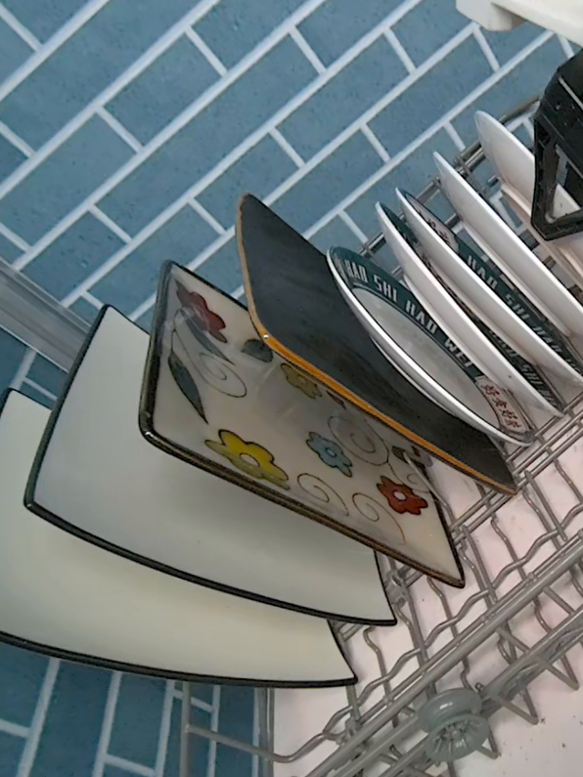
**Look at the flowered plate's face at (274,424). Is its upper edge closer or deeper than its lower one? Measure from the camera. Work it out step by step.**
Normal (right, down, forward): x=0.60, y=-0.70, z=-0.40
Result: deeper

